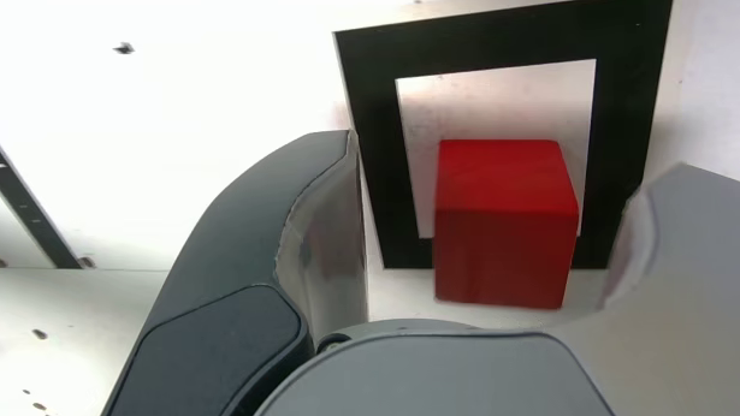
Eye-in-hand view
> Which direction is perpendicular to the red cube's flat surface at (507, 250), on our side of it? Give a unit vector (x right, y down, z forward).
x=-0.17, y=0.58, z=-0.79
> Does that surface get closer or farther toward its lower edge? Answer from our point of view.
Farther
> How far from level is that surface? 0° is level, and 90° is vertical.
2°
